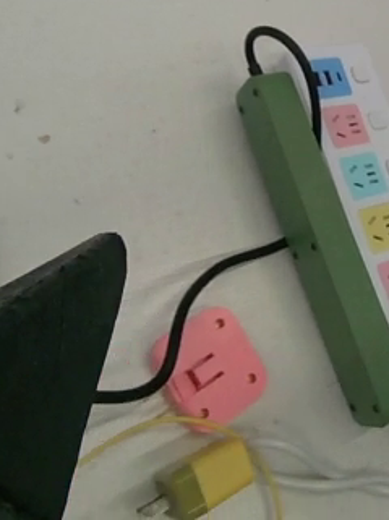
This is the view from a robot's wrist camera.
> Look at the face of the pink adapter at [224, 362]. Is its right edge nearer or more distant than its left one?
More distant
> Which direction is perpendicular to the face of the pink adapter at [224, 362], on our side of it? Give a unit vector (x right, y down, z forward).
x=0.25, y=-0.26, z=-0.93
